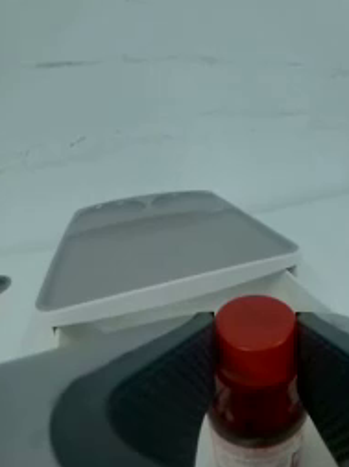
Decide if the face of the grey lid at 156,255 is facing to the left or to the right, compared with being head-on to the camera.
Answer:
Left
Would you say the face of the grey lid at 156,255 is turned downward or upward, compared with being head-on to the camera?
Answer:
Up
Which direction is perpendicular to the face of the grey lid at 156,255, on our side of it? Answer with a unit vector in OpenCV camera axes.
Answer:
(-0.13, -0.92, -0.37)
